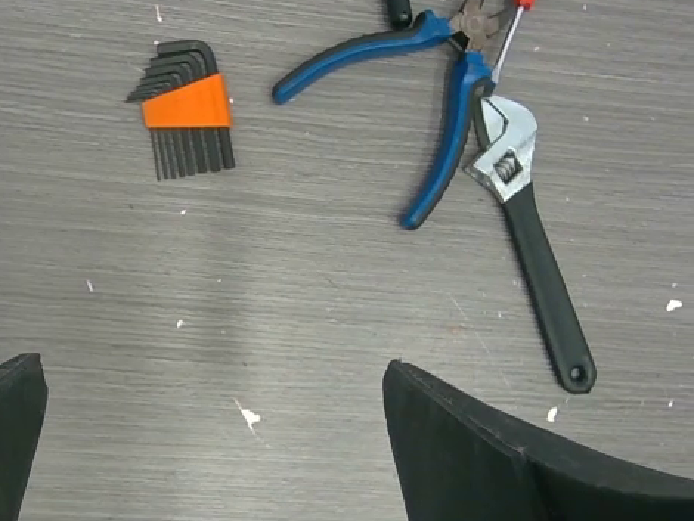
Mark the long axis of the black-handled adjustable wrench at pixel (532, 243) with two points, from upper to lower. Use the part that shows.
(486, 98) and (579, 393)
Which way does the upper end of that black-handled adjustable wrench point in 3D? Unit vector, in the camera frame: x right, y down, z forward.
[-0.31, -0.95, -0.04]
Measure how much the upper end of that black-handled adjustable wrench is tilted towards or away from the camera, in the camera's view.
towards the camera by 6°
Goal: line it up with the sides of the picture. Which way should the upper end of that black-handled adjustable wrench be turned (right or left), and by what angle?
turn it right by 17°
